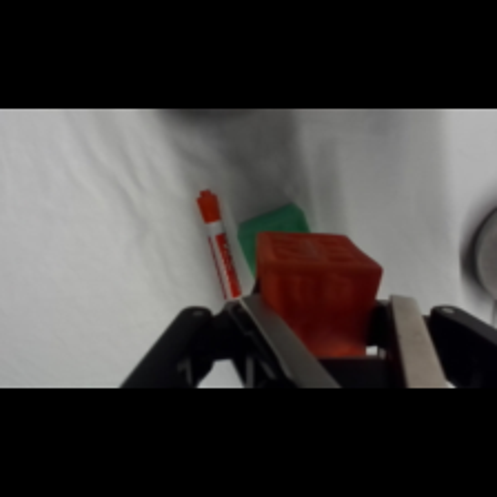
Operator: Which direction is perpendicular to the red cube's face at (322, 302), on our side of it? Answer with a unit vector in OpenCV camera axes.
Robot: [0.05, 0.26, -0.96]
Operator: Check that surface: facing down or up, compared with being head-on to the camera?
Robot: down
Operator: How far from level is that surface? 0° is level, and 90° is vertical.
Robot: 4°
